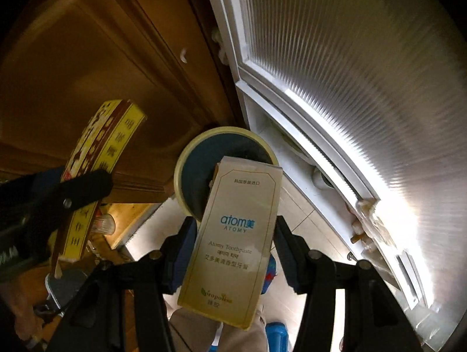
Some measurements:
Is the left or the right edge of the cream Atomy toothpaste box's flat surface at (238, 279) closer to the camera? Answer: the right edge
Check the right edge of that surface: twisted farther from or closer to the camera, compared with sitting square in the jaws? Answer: closer to the camera
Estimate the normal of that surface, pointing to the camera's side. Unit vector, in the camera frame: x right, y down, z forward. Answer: x=-0.19, y=-0.55, z=-0.82
